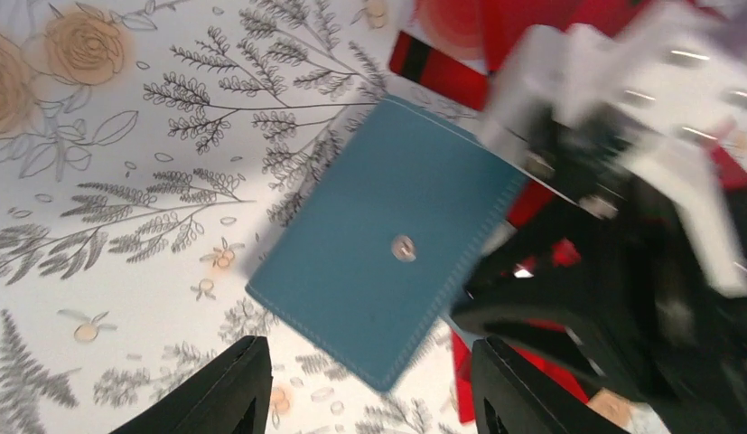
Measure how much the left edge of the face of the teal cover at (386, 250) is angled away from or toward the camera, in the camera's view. 7 degrees away
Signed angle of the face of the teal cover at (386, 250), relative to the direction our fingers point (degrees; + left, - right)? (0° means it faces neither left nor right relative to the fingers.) 10
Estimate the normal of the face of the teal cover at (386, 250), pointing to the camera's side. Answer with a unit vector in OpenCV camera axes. x=-0.15, y=-0.18, z=-0.97
